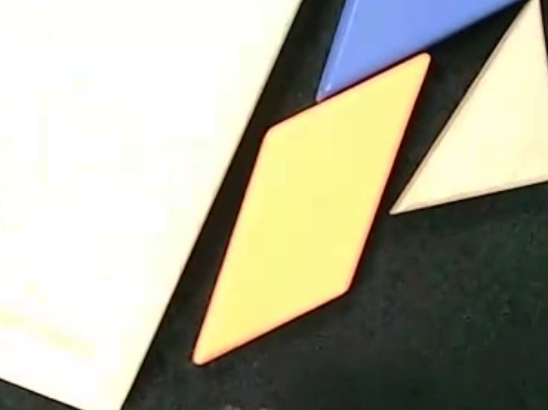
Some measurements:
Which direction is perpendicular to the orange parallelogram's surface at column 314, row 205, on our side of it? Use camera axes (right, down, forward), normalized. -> [0.01, -0.03, -1.00]
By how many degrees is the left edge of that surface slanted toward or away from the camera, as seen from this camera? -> 4° toward.
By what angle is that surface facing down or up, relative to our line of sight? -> 2° up.
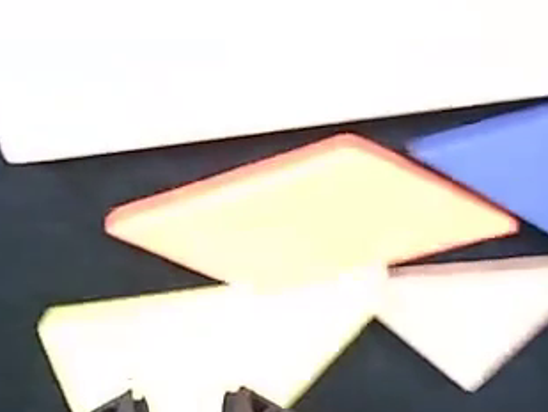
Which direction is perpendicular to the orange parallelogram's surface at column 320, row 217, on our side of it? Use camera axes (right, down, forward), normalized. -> [0.06, 0.39, -0.92]
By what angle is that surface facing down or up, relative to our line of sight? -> 24° down.
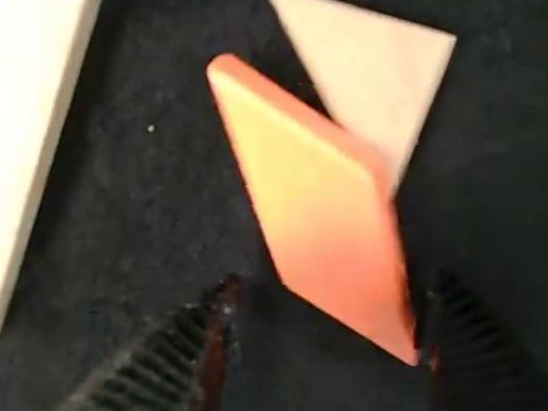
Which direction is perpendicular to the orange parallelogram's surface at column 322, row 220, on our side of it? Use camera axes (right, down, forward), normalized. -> [-0.35, 0.54, -0.77]
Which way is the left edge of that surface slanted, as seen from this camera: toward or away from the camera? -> Away.
